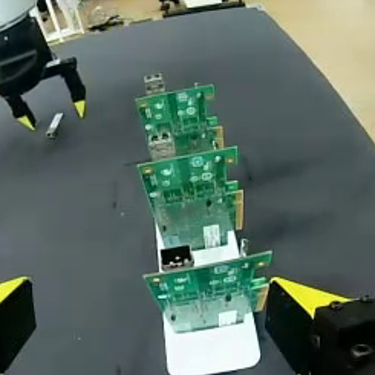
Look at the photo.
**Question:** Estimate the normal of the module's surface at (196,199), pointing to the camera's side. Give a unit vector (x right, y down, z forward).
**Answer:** [0.15, 0.74, -0.65]

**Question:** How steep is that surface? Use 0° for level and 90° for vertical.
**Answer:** 90°

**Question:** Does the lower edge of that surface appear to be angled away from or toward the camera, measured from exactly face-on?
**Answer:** away

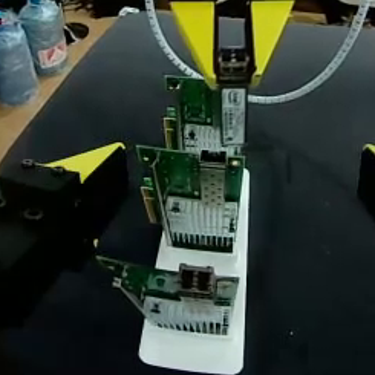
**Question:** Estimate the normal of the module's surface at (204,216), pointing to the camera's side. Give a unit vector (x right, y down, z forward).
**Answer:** [-0.13, 0.80, -0.58]

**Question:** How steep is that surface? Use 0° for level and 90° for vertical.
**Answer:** 90°

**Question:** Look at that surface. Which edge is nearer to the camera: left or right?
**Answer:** right

